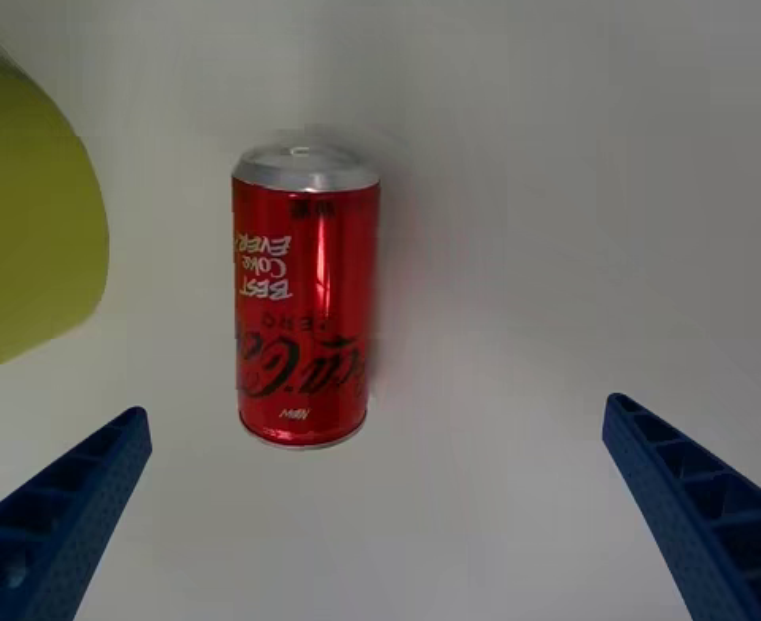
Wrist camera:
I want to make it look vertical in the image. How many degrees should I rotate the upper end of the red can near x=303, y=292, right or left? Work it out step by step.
Ends: upper x=308, y=142; lower x=299, y=447
Result: turn it 2 degrees left

